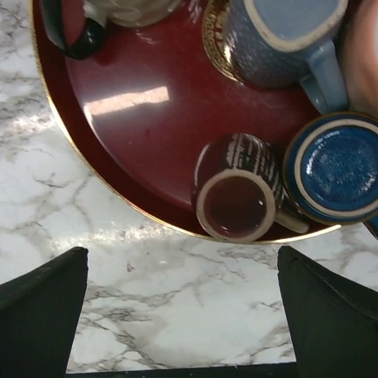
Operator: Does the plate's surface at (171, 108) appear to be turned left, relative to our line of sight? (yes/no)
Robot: Yes
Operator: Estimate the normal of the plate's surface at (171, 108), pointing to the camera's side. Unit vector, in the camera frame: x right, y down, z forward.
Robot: (-0.12, 0.20, -0.97)
